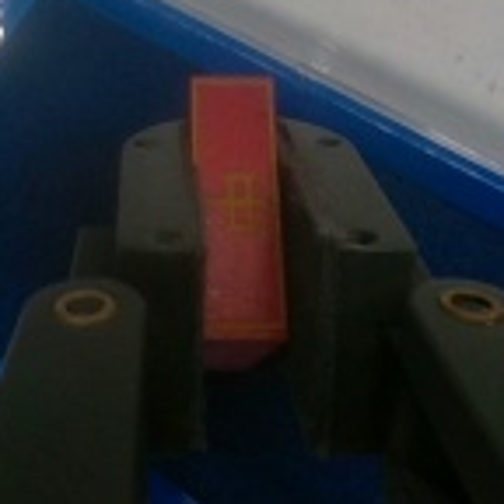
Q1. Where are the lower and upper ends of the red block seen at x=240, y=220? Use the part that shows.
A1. x=251, y=368 and x=230, y=76

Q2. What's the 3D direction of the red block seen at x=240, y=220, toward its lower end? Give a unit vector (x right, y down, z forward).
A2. [0.07, 0.96, -0.27]

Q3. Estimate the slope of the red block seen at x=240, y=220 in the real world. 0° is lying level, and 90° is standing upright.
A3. 2 degrees.

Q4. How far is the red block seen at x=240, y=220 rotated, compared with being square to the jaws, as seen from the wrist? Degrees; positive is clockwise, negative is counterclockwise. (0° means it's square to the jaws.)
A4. -2

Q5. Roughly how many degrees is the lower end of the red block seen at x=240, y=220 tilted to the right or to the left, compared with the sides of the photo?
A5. To the right by 4 degrees.

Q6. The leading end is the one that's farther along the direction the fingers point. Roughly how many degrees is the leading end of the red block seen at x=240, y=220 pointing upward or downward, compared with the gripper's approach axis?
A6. Upward by 48 degrees.

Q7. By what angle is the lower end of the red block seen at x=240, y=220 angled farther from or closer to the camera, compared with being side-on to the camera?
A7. Closer to the camera by 19 degrees.

